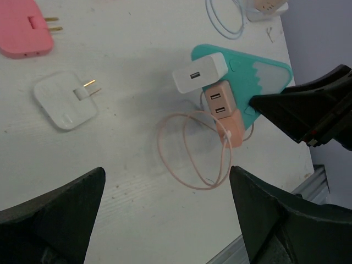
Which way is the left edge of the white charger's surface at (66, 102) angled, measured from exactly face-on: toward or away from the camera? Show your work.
Normal (right, down, forward): [0.59, -0.13, -0.80]
Result: toward the camera
